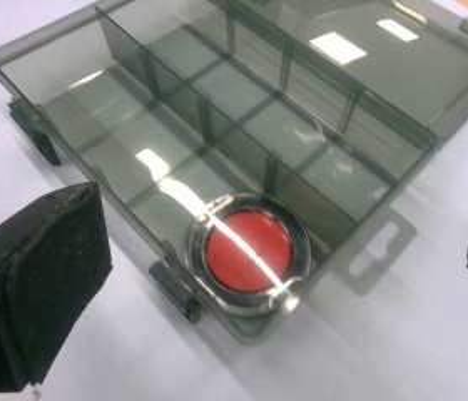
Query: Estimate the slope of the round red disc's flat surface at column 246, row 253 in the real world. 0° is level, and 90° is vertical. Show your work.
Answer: Normal (right, down, forward): [0.00, -0.46, -0.89]
Up: [-0.02, -0.46, -0.89]
Result: 2 degrees.
